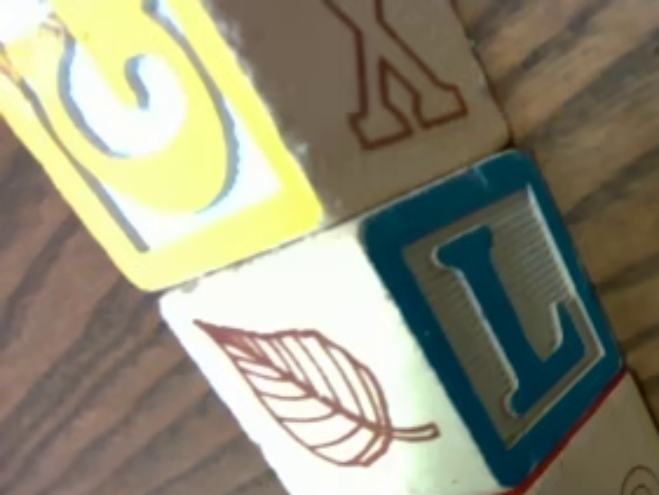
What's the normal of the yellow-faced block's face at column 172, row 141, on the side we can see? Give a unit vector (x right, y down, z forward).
(-0.64, 0.35, -0.68)

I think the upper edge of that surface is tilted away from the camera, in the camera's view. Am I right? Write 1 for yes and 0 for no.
0

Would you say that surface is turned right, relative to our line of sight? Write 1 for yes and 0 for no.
0

